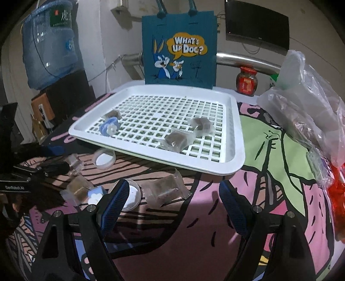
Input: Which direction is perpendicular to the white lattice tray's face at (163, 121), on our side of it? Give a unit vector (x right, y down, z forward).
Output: (-0.03, -0.77, -0.64)
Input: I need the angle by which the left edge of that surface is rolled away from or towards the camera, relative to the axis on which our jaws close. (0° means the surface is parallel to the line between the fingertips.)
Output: 2° away.
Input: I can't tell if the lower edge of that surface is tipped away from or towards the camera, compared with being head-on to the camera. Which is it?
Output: Towards.
